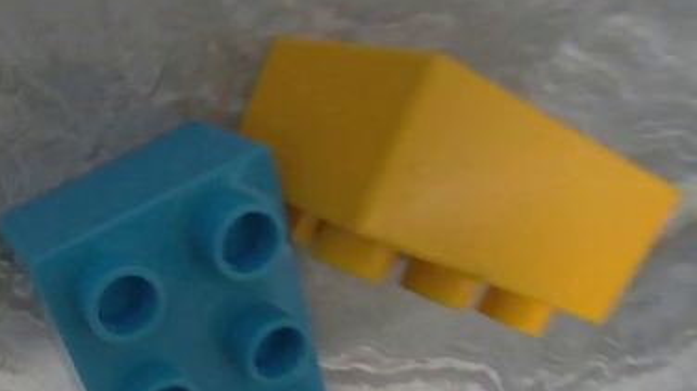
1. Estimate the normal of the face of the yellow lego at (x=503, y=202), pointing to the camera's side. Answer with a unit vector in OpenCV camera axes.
(0.57, 0.26, -0.78)
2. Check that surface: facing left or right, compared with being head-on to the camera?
right
